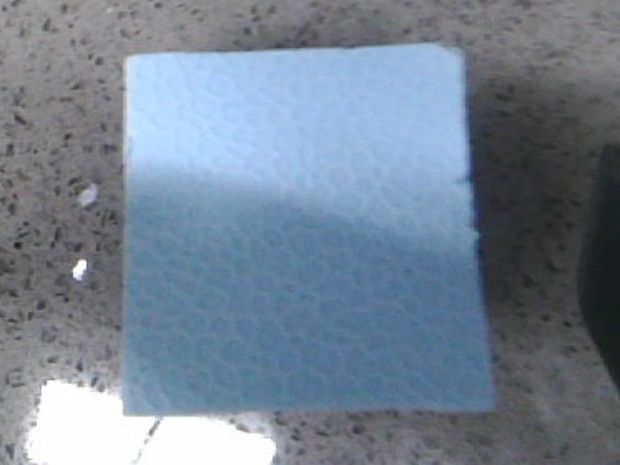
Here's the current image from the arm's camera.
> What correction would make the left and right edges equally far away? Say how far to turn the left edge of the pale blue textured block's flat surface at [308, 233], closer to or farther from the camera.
0°
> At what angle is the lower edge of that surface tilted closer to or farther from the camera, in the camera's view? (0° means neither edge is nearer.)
closer to the camera by 1°
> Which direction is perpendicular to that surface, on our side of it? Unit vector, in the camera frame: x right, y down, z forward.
[-0.01, -0.02, -1.00]
